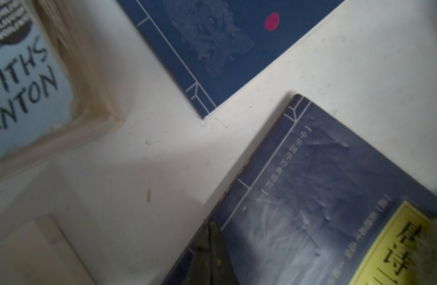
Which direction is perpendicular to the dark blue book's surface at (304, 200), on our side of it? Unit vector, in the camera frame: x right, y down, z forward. (0.06, -0.07, -1.00)
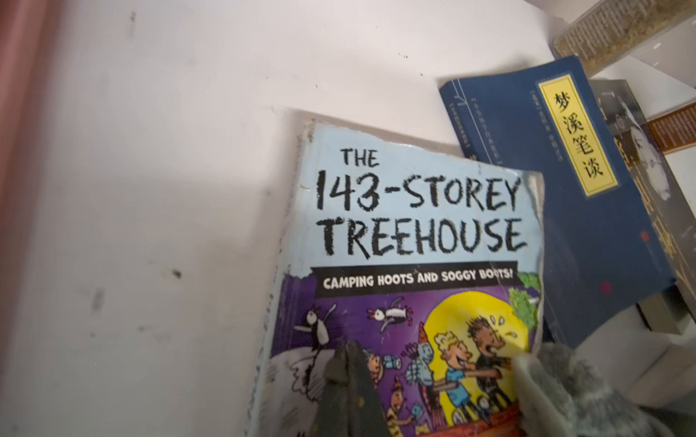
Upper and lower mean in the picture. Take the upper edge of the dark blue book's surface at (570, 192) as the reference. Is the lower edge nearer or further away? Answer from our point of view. nearer
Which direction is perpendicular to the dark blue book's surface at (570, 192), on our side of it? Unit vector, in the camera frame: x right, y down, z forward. (0.27, -0.17, -0.95)
